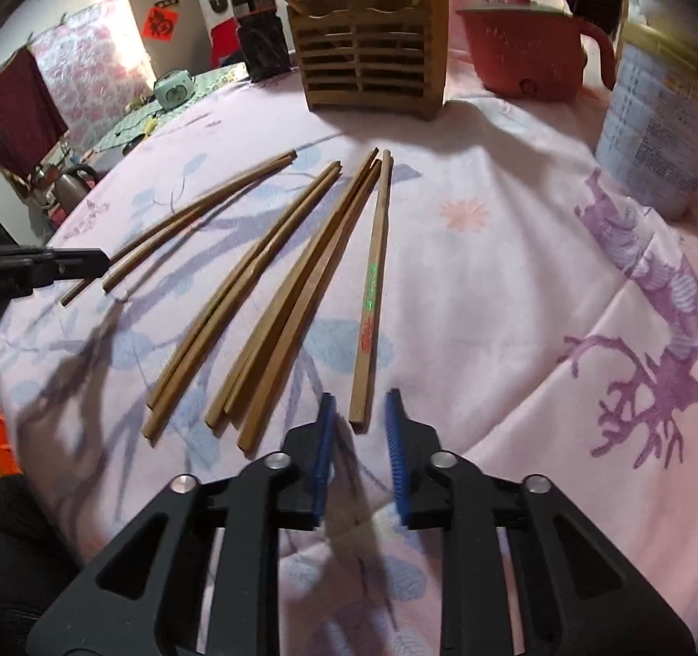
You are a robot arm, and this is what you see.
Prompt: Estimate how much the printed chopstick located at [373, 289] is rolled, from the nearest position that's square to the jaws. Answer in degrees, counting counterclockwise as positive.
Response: -9

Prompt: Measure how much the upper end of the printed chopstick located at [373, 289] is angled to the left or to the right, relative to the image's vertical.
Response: 7 deg to the right

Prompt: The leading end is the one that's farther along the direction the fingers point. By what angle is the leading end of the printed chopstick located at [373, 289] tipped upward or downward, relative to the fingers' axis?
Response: 46 deg upward

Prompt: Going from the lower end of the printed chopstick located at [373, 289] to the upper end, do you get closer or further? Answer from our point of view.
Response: further

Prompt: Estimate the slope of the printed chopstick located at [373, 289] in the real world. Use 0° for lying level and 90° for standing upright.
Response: 1 deg

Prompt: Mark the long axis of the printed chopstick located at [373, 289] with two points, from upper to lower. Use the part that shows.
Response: [388, 150] and [356, 430]

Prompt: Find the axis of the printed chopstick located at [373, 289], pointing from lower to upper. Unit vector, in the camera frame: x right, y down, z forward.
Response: (0.13, -0.87, 0.47)

